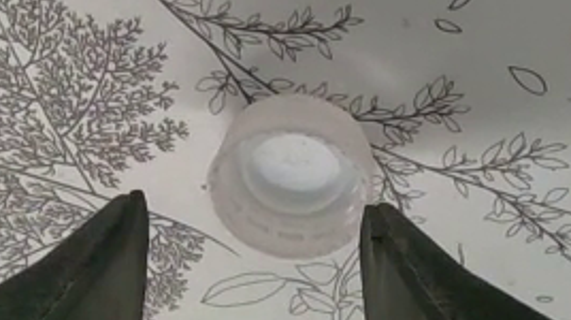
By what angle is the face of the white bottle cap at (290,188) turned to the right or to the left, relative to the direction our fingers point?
5 degrees left.
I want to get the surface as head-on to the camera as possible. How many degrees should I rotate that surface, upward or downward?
Turn it 25 degrees up.
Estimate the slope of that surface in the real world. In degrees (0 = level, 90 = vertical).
12 degrees.
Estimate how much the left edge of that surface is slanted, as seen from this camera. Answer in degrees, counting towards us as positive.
-3
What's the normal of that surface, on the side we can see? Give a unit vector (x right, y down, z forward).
x=-0.06, y=0.38, z=-0.92
